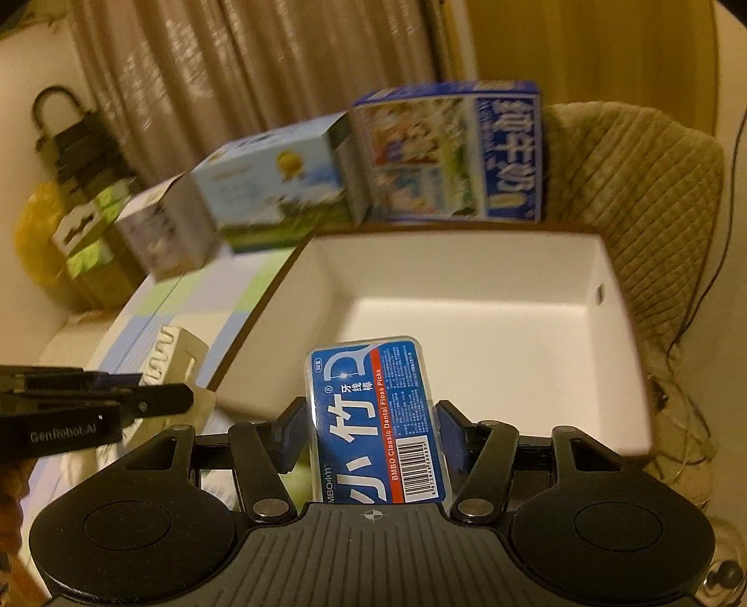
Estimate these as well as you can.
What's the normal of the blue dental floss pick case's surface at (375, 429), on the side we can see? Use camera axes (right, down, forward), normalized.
(-0.09, -0.63, -0.77)

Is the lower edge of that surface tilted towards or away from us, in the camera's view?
Towards us

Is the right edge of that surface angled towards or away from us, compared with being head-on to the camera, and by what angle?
5° towards us

